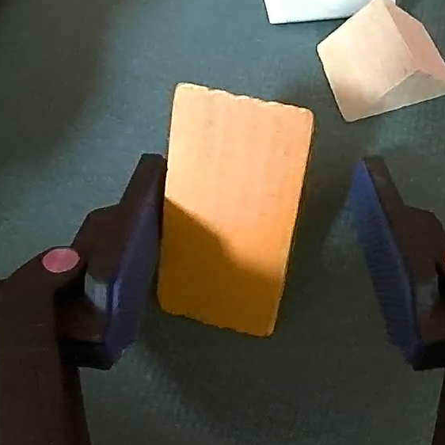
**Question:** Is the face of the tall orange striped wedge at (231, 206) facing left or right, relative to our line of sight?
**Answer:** Left

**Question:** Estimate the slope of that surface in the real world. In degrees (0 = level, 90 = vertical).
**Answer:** 43 deg

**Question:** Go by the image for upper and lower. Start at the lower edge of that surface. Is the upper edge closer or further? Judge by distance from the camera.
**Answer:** Closer

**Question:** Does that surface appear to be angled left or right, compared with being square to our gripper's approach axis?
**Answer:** Left

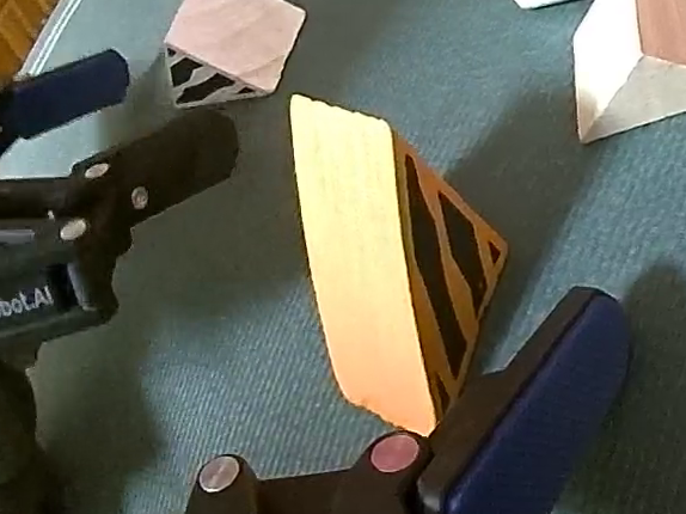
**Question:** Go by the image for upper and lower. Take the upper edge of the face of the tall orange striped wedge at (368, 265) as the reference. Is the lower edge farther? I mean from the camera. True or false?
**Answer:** True

